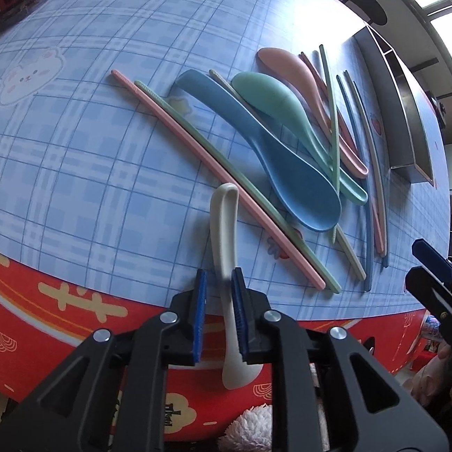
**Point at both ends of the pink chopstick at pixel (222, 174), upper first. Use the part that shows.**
(111, 70) and (323, 289)

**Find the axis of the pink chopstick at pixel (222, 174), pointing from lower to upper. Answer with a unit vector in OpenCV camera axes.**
[-0.68, -0.69, -0.24]

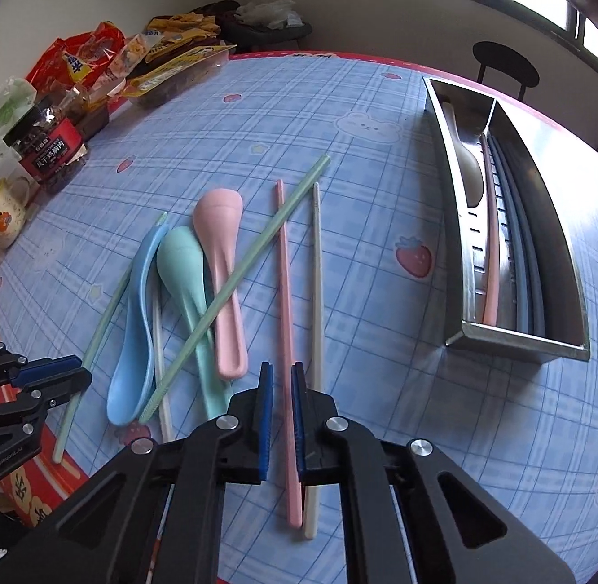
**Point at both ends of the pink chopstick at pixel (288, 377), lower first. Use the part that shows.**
(292, 528) and (282, 223)

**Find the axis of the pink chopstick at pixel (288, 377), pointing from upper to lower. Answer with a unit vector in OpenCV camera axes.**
[0.06, 0.91, -0.42]

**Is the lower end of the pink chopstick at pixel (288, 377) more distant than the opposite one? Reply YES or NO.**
NO

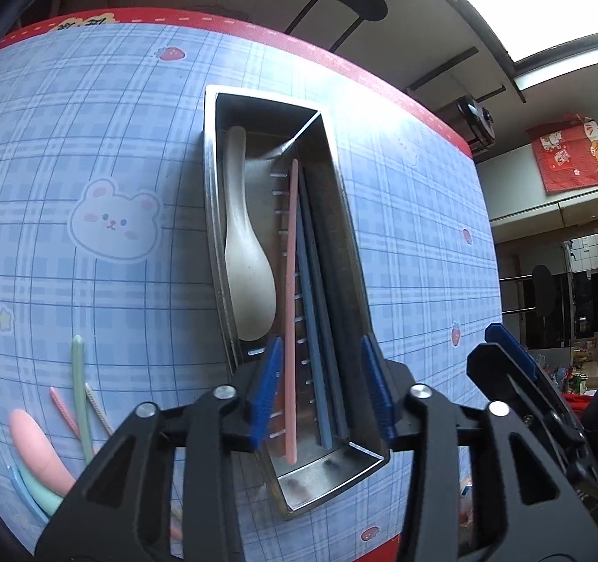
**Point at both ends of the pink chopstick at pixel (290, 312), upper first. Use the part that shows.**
(295, 159) and (292, 464)

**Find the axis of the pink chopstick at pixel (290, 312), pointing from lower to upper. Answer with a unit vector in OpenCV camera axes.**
[0.01, -0.99, 0.15]

